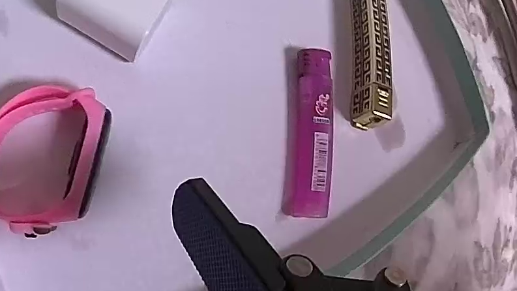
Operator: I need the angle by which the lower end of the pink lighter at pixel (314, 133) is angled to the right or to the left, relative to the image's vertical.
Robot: Left by 4°
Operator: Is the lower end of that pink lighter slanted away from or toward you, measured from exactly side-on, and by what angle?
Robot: Toward by 15°
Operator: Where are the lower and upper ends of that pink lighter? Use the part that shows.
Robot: (304, 218) and (315, 47)
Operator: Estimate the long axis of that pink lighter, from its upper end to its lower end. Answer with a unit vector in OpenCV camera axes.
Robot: x=-0.09, y=0.97, z=-0.21
